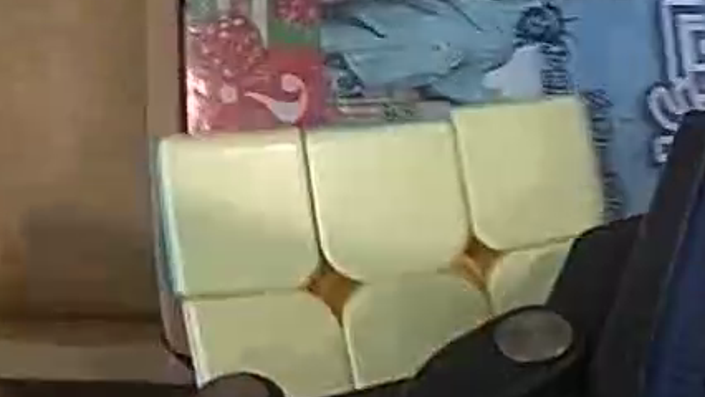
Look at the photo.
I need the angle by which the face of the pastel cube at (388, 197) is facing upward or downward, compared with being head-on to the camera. Up by 3°
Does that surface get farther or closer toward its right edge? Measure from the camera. Farther
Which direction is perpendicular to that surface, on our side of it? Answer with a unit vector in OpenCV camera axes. (0.13, -0.05, -0.99)
